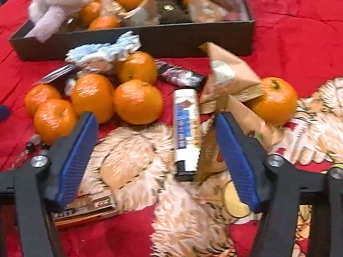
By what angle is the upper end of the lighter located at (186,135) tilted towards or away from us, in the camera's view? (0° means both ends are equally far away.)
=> 34 deg away from us.
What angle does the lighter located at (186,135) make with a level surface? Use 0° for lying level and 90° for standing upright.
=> 0 deg.
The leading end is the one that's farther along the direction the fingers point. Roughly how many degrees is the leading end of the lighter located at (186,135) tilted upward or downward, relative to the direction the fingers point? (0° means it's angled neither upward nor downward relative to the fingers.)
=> 23 deg upward.
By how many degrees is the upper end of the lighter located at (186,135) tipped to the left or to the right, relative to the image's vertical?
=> 1 deg to the left.
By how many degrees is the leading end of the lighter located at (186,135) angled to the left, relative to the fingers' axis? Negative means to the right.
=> -4
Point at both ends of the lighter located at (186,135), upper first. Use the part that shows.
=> (185,88) and (187,181)
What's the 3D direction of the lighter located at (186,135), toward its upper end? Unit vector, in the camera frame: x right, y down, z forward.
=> x=0.02, y=-0.82, z=0.57
